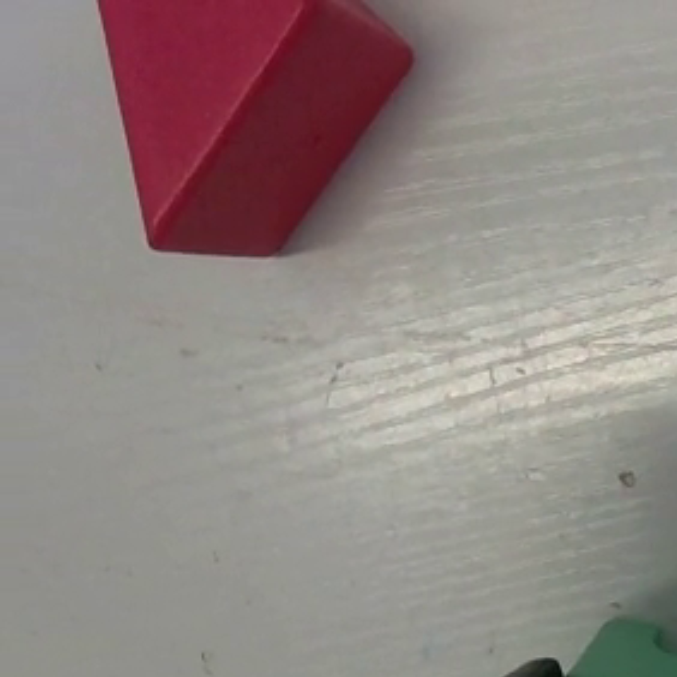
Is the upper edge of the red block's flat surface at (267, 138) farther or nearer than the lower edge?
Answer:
Nearer.
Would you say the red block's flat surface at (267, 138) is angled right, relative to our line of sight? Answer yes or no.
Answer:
Yes.
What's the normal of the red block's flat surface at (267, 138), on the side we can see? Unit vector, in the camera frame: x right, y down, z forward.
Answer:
x=0.66, y=0.66, z=-0.36
